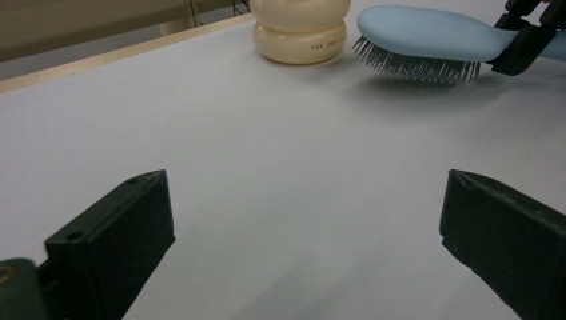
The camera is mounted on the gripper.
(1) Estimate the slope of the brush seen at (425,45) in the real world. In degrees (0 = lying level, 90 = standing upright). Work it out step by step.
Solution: Ends: right (506,59); left (355,34)
Axis, left to right (right, down, forward): [0.99, 0.14, 0.05]
Up: [-0.02, -0.73, -0.68]
Result: 9 degrees
